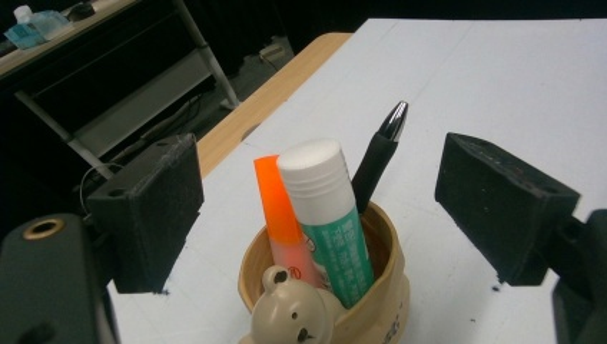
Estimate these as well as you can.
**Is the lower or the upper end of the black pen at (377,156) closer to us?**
the upper end

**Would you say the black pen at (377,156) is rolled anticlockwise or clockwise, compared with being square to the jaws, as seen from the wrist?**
clockwise

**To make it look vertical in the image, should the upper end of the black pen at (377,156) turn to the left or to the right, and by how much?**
turn it to the left by 25 degrees

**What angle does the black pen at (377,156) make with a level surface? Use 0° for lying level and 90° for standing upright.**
47 degrees

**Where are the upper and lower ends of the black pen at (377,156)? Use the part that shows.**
(403,101) and (353,209)

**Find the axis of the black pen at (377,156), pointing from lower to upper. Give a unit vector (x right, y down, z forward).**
[0.33, -0.87, -0.37]

